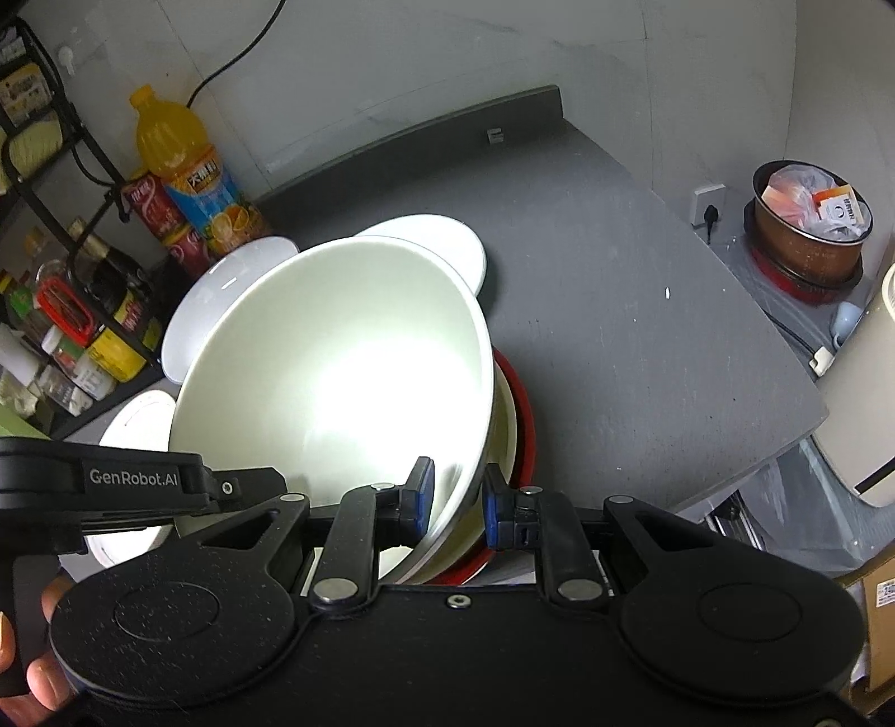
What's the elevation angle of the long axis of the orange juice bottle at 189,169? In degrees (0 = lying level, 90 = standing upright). 82°
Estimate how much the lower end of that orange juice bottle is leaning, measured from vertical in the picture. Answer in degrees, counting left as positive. -35
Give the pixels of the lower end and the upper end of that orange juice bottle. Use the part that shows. 247,249 and 137,89
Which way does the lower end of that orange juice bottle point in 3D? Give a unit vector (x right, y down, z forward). x=0.34, y=0.60, z=0.72
